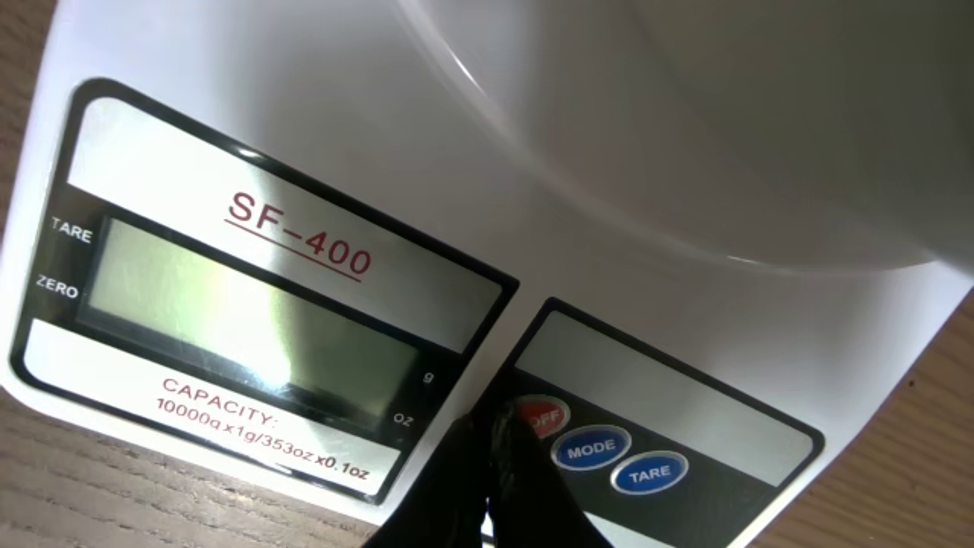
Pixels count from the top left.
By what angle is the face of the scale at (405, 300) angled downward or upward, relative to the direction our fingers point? up by 5°
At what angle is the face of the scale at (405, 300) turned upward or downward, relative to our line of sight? down by 25°
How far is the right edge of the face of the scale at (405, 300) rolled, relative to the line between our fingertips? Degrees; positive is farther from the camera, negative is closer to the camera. 5
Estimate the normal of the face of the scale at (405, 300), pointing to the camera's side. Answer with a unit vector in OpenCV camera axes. x=0.07, y=0.37, z=-0.93
